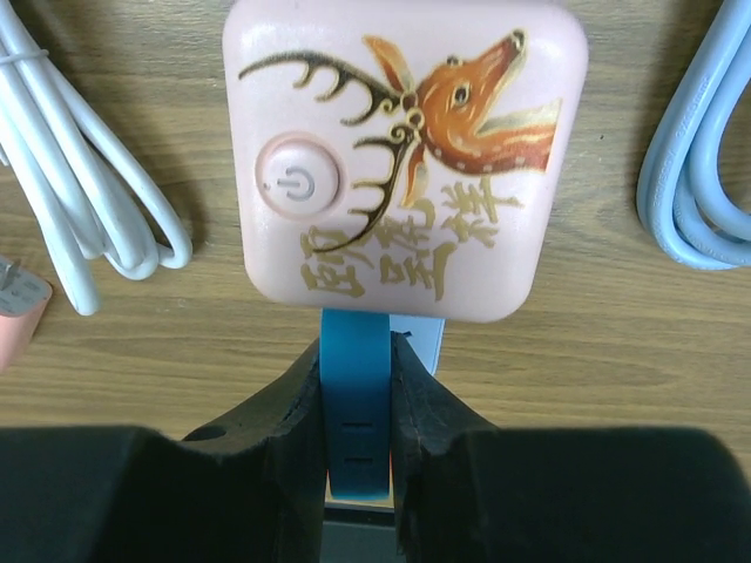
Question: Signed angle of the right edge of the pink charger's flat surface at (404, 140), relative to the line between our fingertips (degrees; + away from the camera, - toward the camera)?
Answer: -5

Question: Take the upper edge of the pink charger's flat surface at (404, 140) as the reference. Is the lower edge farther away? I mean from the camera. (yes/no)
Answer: Yes.

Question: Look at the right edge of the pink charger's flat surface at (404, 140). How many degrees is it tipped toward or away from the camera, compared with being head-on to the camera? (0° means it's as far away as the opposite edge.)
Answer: Toward the camera by 2°.

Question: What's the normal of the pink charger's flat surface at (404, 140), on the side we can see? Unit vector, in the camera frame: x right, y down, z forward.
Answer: [-0.09, 0.46, -0.88]

